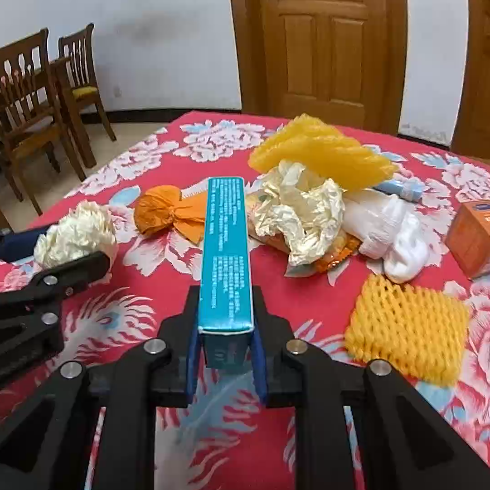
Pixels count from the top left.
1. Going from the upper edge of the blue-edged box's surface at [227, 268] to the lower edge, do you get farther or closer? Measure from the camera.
closer
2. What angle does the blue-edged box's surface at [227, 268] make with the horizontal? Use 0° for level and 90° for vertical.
6 degrees
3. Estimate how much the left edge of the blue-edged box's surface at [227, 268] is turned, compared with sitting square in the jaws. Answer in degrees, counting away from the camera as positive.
2
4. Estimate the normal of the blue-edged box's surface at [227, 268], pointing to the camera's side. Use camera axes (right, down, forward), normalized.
x=0.03, y=-0.65, z=-0.76
